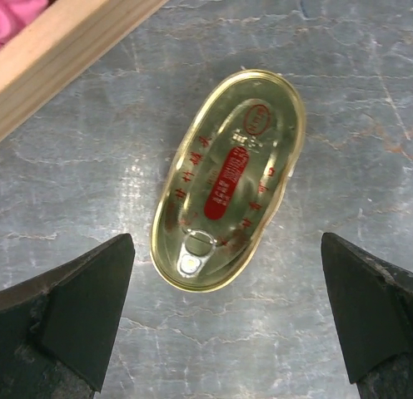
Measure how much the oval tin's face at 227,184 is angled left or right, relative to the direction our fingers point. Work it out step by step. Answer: Normal (right, down, forward): (0.02, 0.13, -0.99)
Fingers: (0.04, -0.77, 0.64)
Result: 7° right
